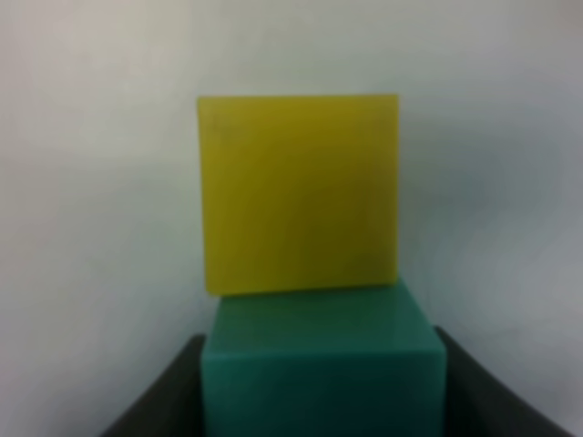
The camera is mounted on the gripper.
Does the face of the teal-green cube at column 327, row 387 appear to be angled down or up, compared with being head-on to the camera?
Down.
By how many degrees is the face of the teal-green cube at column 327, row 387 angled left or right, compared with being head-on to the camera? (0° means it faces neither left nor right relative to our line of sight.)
5° right.
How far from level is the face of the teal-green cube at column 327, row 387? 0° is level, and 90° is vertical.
7°.
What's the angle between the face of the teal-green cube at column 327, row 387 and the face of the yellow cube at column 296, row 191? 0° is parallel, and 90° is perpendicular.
8°.
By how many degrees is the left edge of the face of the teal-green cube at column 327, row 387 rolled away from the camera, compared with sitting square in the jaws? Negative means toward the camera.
1
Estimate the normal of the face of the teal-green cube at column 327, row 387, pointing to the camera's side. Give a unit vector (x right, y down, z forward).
x=0.02, y=0.19, z=-0.98
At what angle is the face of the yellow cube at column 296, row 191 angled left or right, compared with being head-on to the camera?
10° right.
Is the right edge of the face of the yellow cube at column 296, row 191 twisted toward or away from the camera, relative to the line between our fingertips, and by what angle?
7° away.
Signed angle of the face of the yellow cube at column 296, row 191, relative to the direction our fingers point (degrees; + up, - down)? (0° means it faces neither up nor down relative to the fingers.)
14
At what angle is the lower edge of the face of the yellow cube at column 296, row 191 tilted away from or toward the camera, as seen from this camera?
6° away.
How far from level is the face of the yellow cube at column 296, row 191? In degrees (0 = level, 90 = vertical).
1°.
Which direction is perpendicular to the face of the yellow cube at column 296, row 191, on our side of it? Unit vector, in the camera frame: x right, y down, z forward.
x=0.16, y=0.16, z=-0.97
